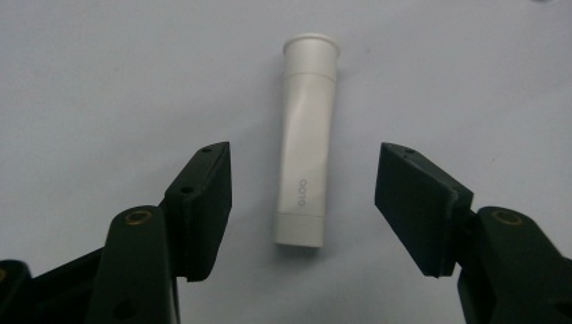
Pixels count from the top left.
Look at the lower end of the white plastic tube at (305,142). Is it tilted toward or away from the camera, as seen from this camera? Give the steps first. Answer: Ends: lower (300,245); upper (310,34)
Axis, upper to lower (right, down, forward): x=-0.05, y=0.99, z=-0.14
Result: toward
